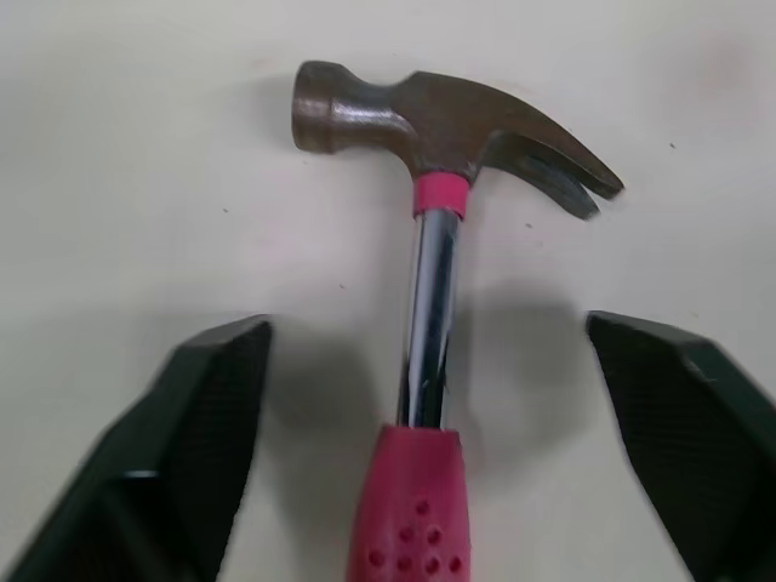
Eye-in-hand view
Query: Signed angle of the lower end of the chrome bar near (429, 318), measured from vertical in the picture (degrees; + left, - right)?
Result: 5
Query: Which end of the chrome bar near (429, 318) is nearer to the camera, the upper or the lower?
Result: Lower
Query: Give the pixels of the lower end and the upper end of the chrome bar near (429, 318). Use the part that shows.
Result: (419, 427) and (439, 210)
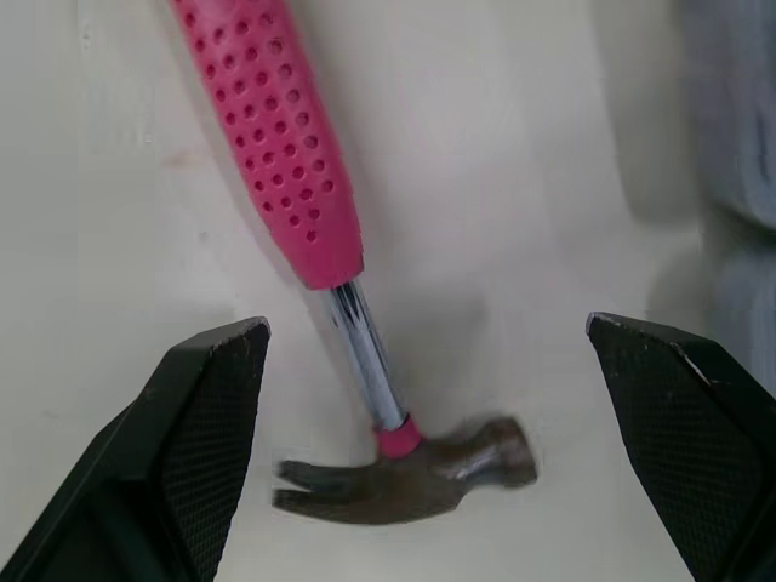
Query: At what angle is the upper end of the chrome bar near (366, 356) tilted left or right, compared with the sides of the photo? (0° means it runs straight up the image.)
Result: 20 degrees left
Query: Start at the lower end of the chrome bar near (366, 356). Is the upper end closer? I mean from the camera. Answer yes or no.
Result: Yes
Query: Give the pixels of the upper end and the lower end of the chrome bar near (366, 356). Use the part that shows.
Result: (340, 285) and (393, 430)
